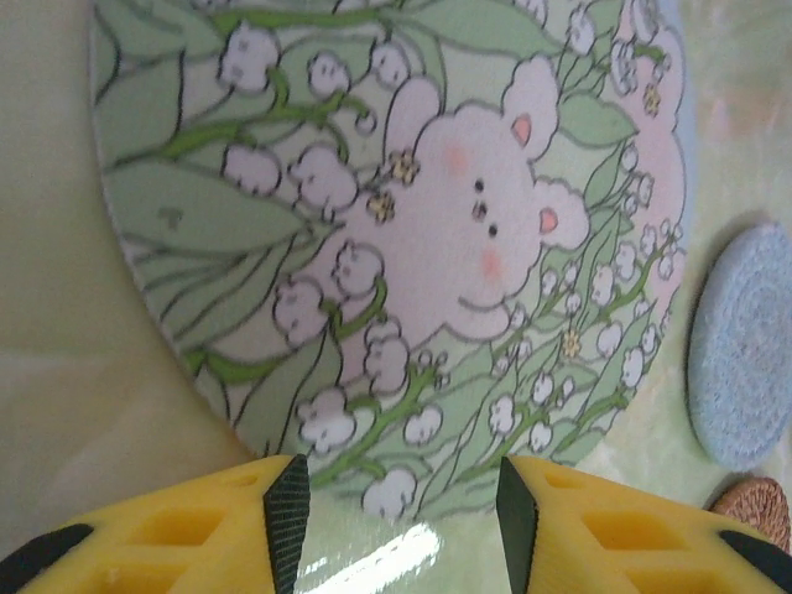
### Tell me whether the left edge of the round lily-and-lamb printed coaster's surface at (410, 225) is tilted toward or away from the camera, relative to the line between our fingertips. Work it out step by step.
Normal (right, down, forward): (0.55, 0.07, -0.83)
Line between the fingertips: (1.00, 0.01, -0.02)
Result: Toward

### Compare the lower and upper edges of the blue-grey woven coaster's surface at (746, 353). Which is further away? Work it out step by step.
Normal (right, down, forward): (0.55, 0.08, -0.83)
Result: Lower

